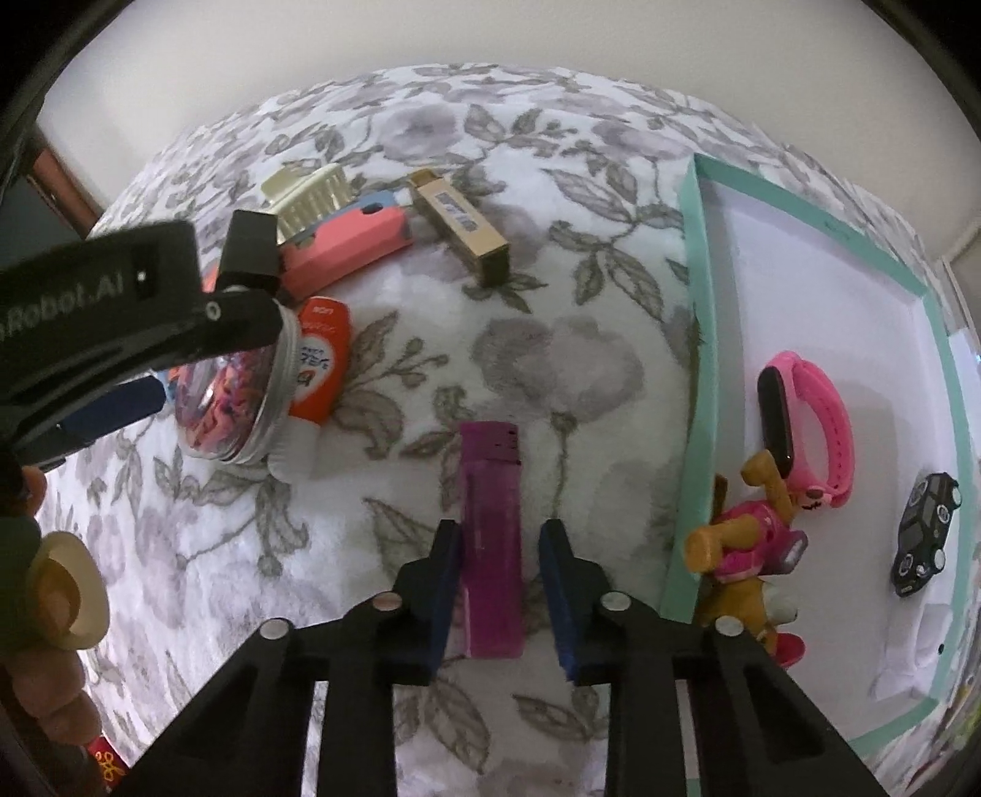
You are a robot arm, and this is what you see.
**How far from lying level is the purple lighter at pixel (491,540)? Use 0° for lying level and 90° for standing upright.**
1°

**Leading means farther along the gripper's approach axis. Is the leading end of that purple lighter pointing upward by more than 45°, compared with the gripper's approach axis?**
yes

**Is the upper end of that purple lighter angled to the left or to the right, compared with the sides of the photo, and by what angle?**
0°

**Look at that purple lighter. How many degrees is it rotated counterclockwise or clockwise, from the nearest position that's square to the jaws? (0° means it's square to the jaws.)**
1° CCW

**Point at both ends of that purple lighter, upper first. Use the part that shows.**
(491,421) and (492,658)

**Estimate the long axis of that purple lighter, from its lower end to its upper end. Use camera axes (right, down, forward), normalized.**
x=0.00, y=-0.94, z=0.35

